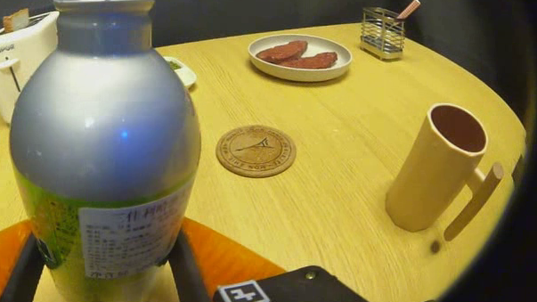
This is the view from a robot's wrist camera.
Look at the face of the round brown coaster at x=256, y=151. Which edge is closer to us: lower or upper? Lower.
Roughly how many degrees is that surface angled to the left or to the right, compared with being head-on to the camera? Right by 5 degrees.
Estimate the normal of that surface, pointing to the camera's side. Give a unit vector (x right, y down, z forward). [0.08, -0.76, -0.65]
